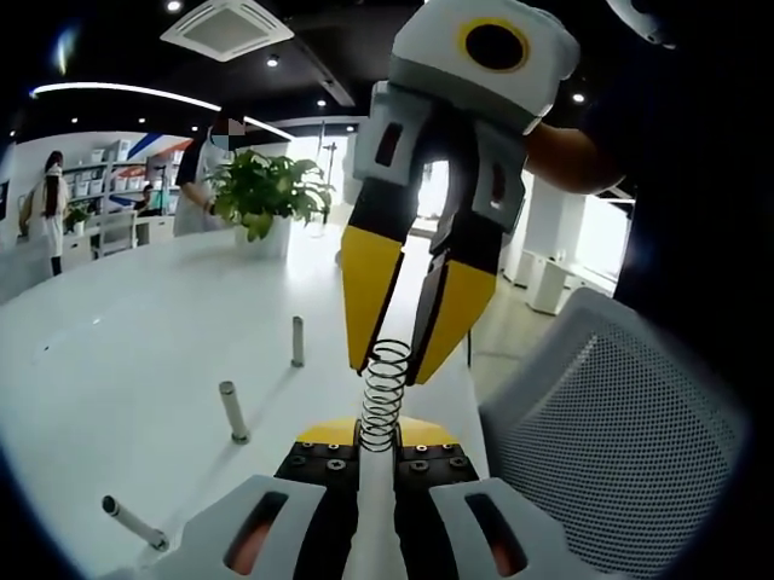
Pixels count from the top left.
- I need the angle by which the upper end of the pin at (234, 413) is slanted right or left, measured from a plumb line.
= Right by 1 deg.
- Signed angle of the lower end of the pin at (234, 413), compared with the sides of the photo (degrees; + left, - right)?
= -16
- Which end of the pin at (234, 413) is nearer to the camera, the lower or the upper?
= Upper.
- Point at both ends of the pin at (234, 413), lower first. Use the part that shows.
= (244, 444) and (225, 381)
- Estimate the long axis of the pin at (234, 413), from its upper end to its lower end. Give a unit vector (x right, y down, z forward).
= (-0.16, 0.94, 0.30)
